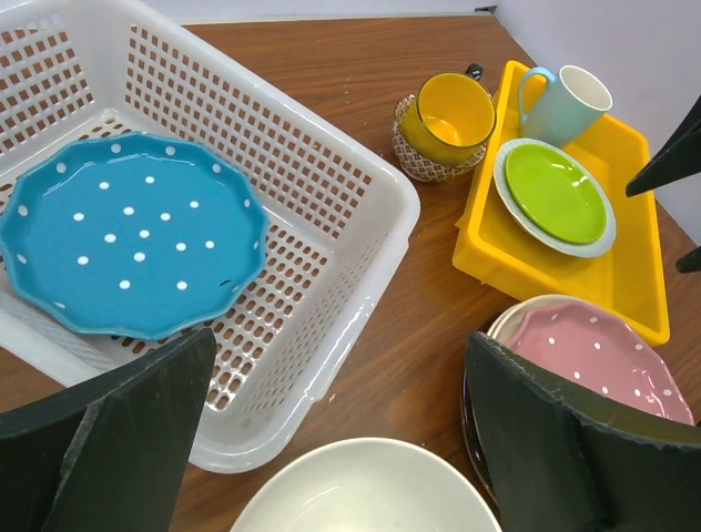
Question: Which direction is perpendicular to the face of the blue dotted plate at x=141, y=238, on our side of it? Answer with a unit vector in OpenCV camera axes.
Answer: x=0.32, y=-0.48, z=-0.82

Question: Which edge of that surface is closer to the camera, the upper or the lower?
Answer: Lower

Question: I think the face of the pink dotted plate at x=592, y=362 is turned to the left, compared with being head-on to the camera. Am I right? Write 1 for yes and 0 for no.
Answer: 0

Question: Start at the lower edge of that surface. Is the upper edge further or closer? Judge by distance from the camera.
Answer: Further

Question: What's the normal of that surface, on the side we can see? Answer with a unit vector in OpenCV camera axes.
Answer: x=0.29, y=-0.42, z=-0.86

